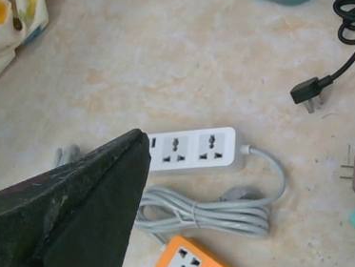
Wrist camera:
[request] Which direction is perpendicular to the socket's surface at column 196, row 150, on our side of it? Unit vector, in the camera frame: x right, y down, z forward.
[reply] [-0.48, -0.31, -0.82]
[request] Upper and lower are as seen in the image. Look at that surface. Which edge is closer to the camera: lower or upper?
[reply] the lower edge
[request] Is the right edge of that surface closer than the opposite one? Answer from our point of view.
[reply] yes
